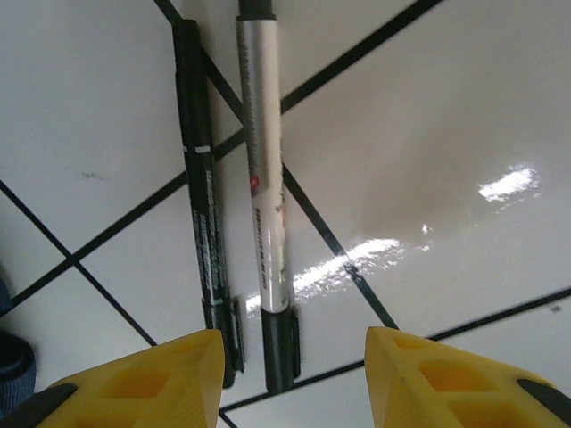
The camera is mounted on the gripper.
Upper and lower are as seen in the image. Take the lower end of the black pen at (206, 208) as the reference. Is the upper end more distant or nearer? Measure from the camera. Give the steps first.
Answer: Ends: upper (181, 20); lower (231, 386)
Axis, lower to upper (right, down, forward): (-0.03, -0.91, -0.41)
Result: nearer
